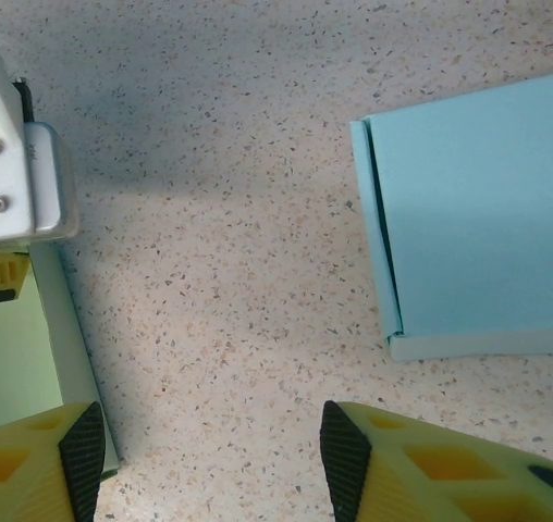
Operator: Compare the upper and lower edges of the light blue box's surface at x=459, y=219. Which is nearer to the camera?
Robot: Lower
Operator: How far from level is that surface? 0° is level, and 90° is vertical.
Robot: 2°
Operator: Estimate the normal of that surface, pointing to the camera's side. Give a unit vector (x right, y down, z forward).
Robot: [-0.23, -0.30, -0.93]
